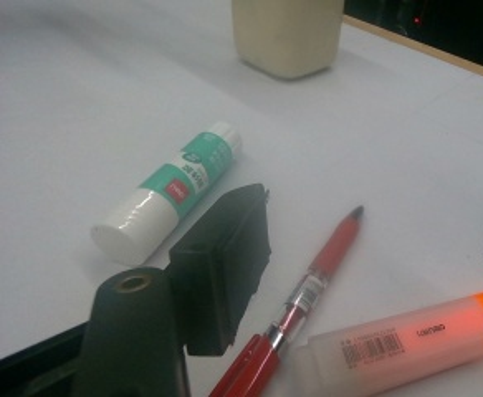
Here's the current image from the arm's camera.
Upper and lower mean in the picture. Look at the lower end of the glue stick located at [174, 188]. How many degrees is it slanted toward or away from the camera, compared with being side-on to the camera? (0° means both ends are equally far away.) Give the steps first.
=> Ends: lower [109, 257]; upper [231, 127]
Axis, upper to lower (right, down, forward): [-0.42, 0.63, -0.65]
Result: 38° toward
